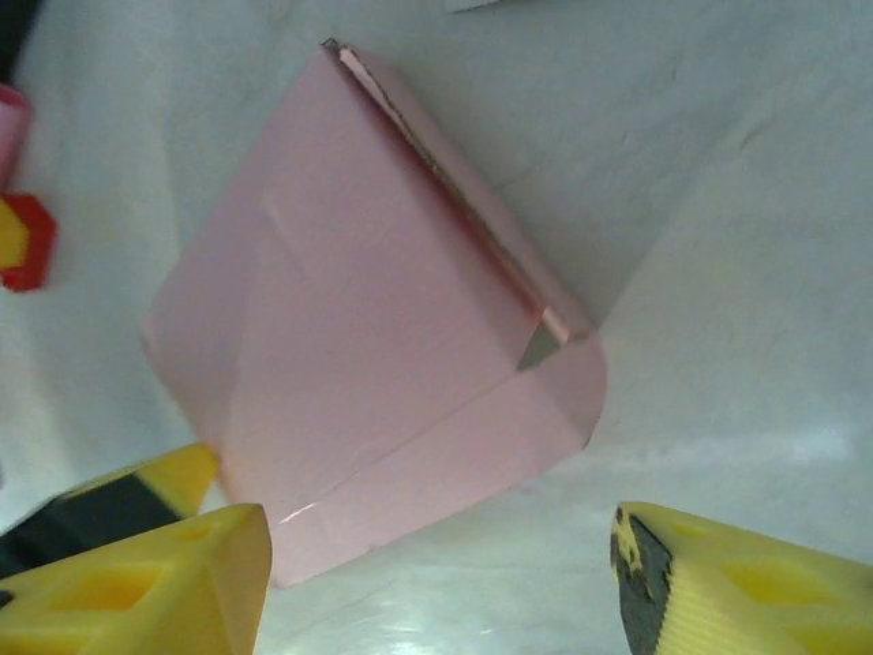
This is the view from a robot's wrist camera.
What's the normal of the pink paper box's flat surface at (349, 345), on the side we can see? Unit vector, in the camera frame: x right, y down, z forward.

[-0.58, 0.16, -0.80]

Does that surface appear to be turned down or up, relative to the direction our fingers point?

Up

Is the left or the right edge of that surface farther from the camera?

Left

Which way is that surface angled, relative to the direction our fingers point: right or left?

Left

